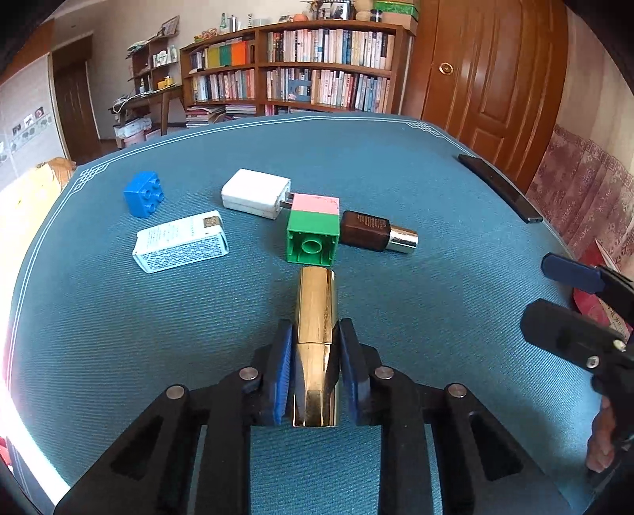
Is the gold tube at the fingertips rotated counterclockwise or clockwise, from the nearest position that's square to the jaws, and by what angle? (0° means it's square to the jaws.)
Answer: 3° CW.
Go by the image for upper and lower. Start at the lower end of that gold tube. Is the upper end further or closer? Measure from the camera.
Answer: Further.
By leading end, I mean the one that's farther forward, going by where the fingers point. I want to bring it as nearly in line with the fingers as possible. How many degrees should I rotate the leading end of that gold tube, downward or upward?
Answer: Turn it 46° down.
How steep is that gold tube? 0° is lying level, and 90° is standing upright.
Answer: 11°.
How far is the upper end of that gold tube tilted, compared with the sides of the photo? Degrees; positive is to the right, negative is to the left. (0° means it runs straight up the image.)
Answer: 2
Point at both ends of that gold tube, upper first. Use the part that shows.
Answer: 318,266 and 313,427
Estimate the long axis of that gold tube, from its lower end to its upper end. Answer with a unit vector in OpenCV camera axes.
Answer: x=0.02, y=-0.86, z=0.51
